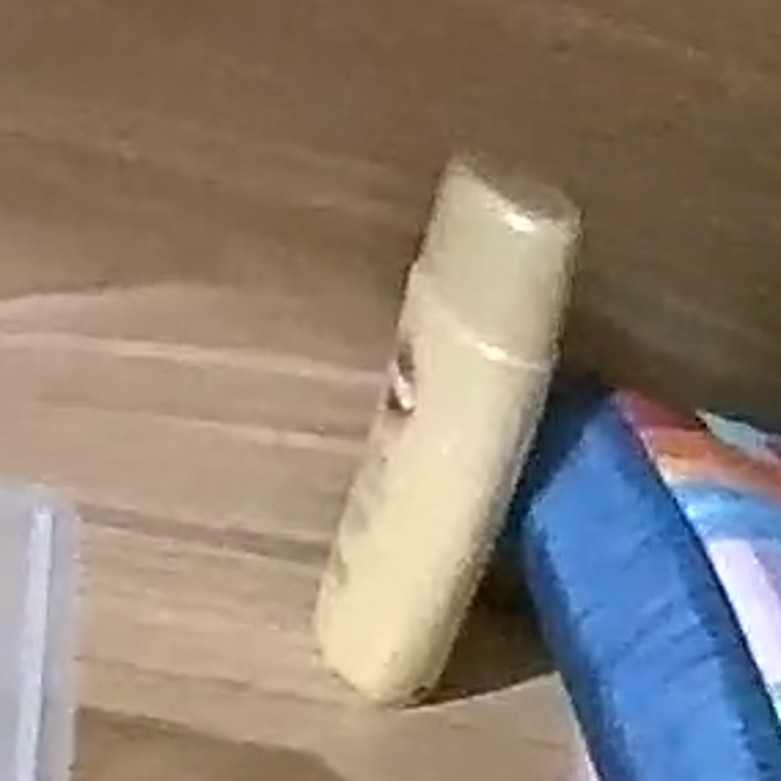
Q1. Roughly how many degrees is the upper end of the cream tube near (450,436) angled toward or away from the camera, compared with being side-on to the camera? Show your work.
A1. Ends: upper (516,174); lower (368,696)
Axis, lower to upper (right, down, forward): (0.26, -0.88, -0.39)
Result: 24° toward.

